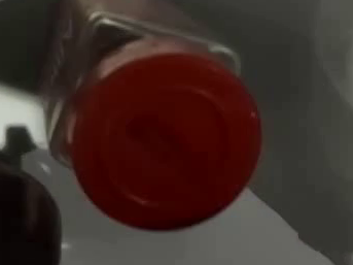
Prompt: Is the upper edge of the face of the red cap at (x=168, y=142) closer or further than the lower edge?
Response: Closer

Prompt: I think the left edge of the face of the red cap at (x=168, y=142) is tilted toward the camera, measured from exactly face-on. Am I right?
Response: Yes

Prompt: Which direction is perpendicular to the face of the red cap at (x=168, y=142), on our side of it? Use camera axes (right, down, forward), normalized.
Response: (0.23, 0.32, -0.92)

